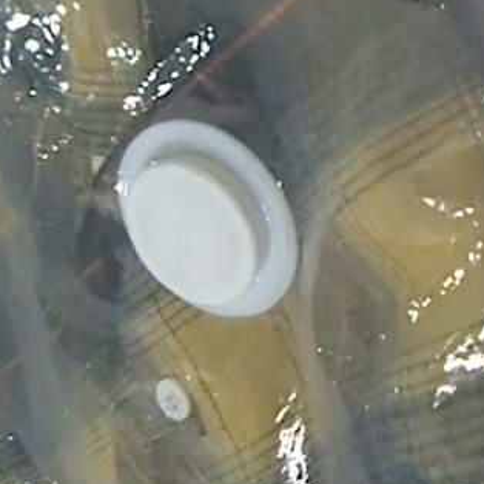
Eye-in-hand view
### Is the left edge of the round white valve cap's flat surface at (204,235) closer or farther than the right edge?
farther

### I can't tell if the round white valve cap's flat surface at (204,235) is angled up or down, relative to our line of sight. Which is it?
down

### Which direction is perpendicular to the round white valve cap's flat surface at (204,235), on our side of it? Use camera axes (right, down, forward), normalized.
[-0.60, 0.39, -0.70]

